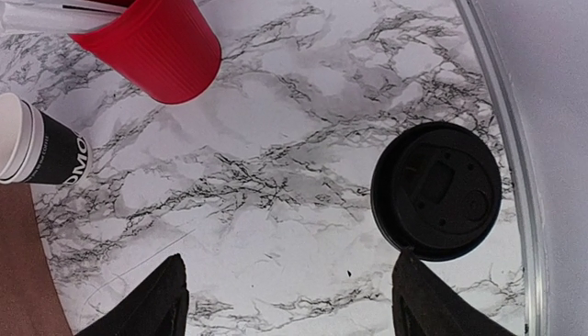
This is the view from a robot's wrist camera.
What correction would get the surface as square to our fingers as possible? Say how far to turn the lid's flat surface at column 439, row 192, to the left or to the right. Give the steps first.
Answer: Normal (right, down, forward): x=-0.05, y=-0.16, z=-0.99
Fingers: x=-0.03, y=-0.59, z=0.81
Result: Turn it to the right by 5°
